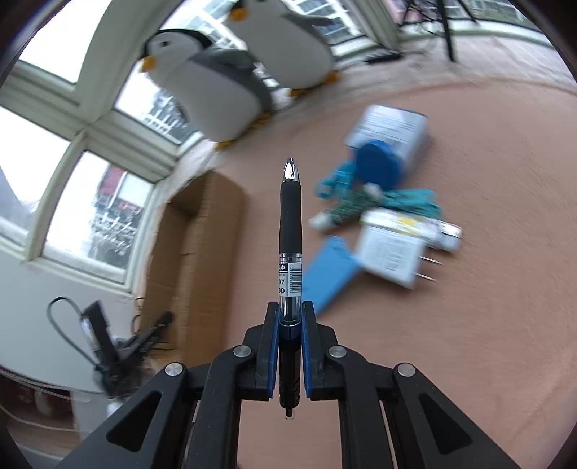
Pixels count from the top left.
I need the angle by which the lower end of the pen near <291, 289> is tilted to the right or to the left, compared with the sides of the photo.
0°

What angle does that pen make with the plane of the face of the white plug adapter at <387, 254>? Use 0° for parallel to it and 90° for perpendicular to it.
13°

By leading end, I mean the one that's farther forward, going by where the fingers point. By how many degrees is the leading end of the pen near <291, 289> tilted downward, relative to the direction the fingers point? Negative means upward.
-69

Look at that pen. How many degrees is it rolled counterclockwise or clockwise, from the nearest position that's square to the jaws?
0°

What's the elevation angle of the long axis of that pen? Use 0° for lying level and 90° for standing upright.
12°

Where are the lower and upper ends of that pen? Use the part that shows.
<290, 419> and <291, 158>

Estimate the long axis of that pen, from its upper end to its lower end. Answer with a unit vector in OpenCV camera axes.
x=-0.01, y=0.98, z=-0.18

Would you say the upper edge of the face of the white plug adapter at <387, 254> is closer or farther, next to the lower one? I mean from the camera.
Farther

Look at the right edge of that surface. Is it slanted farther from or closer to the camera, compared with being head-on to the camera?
Closer

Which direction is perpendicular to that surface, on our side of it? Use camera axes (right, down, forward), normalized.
x=-0.60, y=-0.37, z=-0.71

